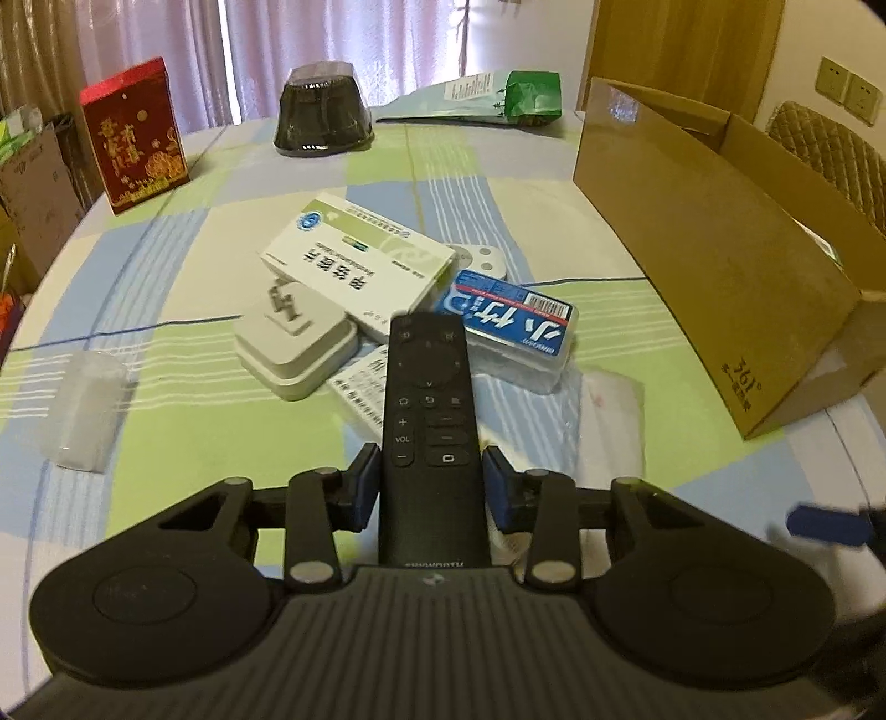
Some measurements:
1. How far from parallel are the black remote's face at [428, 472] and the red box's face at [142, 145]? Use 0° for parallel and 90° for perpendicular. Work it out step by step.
Normal (right, down, forward): (0.01, -0.69, -0.72)
Other normal: (0.60, 0.65, -0.47)
Result: 84°
